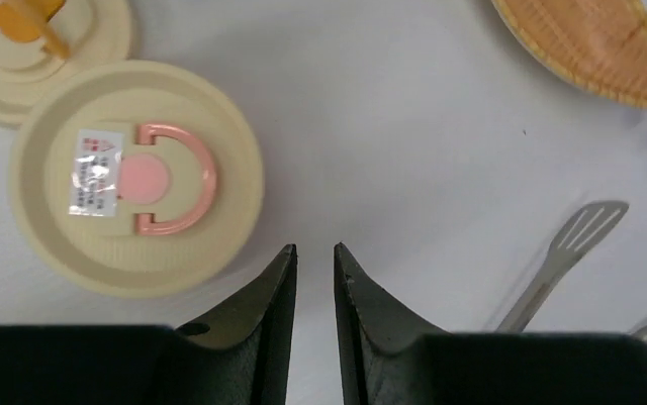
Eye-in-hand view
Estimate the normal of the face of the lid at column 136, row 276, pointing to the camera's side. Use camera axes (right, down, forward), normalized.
x=0.22, y=-0.02, z=-0.98
